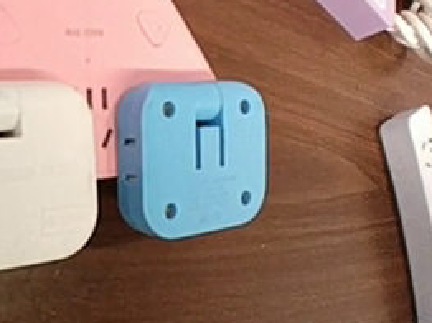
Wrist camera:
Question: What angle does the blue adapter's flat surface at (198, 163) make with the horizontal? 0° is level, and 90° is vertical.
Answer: 11°

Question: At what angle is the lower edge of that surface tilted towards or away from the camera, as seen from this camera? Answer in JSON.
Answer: {"direction": "away", "degrees": 4}

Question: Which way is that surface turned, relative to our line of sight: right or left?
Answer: Right

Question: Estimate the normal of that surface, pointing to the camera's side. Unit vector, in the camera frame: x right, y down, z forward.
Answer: [0.70, 0.05, -0.71]

